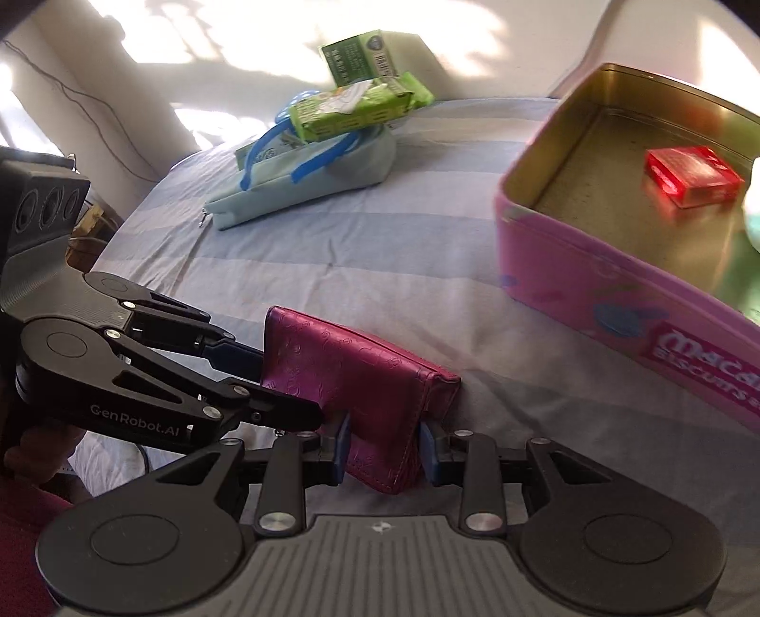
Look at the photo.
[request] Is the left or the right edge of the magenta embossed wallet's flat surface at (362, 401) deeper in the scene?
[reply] Left.
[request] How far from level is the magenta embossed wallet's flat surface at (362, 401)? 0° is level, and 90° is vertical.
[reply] 33°.
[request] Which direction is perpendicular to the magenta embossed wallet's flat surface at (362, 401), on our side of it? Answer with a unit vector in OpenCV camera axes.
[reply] [-0.50, -0.03, -0.87]
